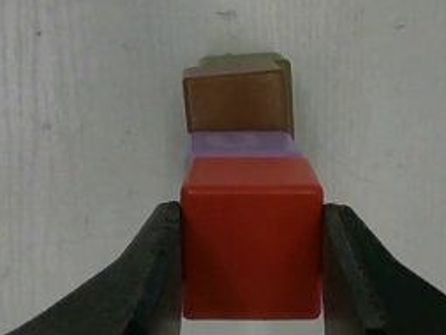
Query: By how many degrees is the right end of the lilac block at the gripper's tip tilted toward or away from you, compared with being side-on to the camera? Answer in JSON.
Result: {"direction": "toward", "degrees": 1}
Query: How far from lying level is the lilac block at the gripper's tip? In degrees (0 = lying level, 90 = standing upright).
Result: 5°
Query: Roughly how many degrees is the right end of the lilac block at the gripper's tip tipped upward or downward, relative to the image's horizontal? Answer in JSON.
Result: {"direction": "none", "degrees": 0}
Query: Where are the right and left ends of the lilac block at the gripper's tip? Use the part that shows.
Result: x=300, y=143 and x=187, y=144
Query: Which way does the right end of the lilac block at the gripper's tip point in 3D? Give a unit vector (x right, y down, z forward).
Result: x=1.00, y=0.00, z=-0.05
